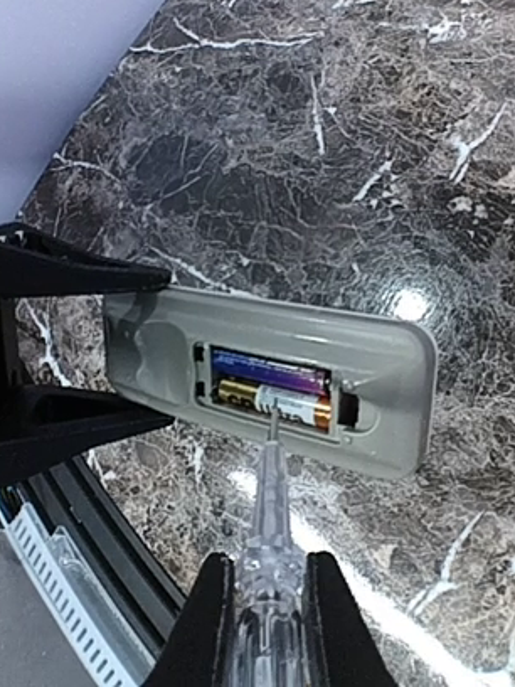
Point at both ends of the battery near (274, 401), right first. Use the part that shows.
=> (332, 413) and (216, 387)
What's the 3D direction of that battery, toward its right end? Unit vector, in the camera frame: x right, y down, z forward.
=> [0.84, 0.14, -0.53]
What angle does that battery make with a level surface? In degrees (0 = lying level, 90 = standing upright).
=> 3°.
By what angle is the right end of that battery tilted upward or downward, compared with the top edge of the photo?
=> 12° down.
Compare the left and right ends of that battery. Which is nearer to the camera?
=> Right.
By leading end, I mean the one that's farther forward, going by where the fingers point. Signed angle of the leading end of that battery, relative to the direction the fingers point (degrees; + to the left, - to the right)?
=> 59
